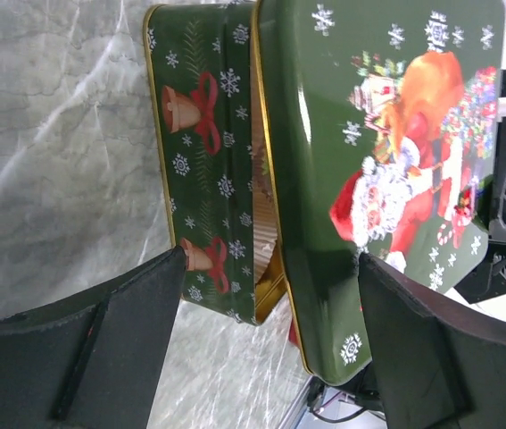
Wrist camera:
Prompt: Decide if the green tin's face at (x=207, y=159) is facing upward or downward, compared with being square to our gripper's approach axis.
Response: Up.

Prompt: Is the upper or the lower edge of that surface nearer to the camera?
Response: Upper.

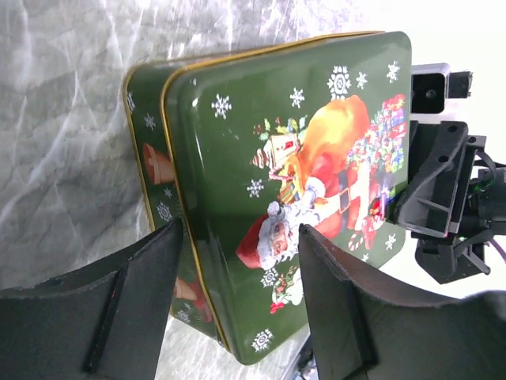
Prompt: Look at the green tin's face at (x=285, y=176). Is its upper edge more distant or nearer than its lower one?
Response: Nearer.

